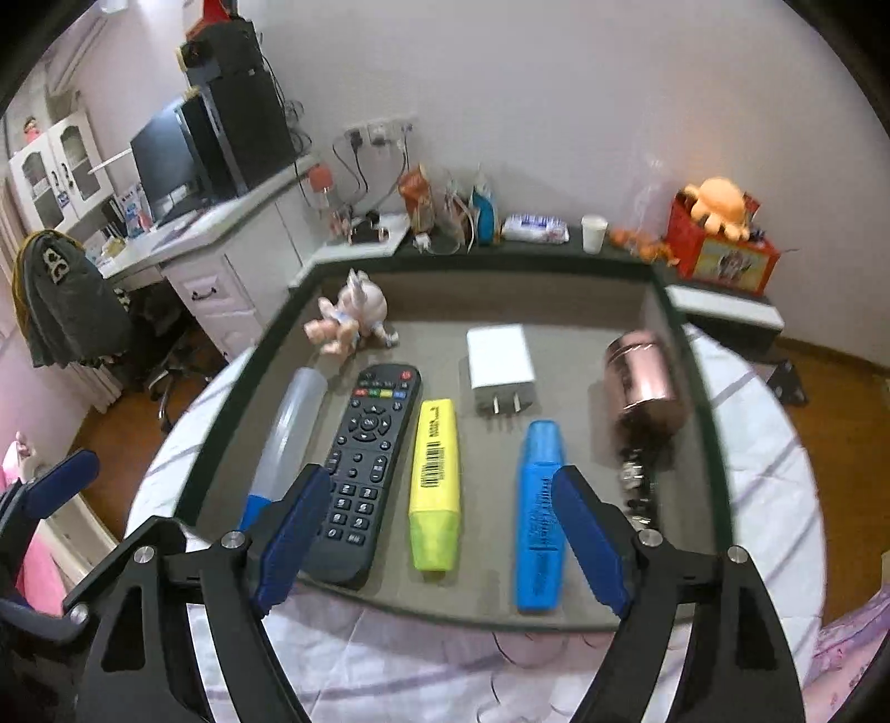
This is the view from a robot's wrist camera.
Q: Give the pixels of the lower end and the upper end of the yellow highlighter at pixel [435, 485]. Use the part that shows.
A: [432, 571] and [438, 398]
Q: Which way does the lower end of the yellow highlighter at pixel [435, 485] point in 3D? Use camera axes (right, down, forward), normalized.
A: (-0.02, 0.74, -0.67)
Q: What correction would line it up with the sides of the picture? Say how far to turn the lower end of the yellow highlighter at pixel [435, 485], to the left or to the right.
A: Turn it 2° right
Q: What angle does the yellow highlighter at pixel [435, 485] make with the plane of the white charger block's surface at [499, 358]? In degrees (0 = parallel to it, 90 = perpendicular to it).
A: 1°
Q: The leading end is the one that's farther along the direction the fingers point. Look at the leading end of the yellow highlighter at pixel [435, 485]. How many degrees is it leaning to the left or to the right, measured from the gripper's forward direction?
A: 2° right
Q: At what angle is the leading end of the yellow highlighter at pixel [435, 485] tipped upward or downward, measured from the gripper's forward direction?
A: 36° up
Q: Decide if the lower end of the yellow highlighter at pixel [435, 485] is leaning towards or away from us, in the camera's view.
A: Towards
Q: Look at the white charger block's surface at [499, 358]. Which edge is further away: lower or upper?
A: Upper
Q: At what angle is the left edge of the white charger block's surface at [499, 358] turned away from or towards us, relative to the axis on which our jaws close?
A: 9° away
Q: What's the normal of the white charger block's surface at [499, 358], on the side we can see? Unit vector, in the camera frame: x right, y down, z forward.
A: (-0.14, -0.66, -0.74)
